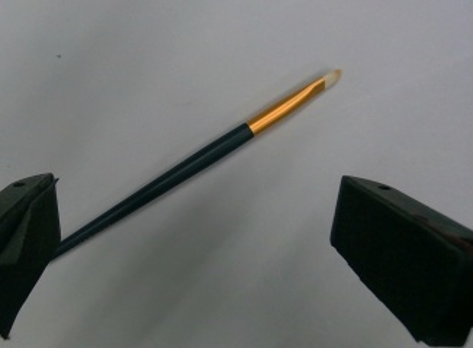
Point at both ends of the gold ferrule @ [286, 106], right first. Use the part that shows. [326, 81] and [250, 129]
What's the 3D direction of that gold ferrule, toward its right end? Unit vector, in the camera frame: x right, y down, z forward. x=0.84, y=-0.53, z=0.10
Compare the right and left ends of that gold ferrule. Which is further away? the right end
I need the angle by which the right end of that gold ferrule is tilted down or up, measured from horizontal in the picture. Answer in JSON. {"direction": "up", "degrees": 32}
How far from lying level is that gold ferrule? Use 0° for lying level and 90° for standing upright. 1°
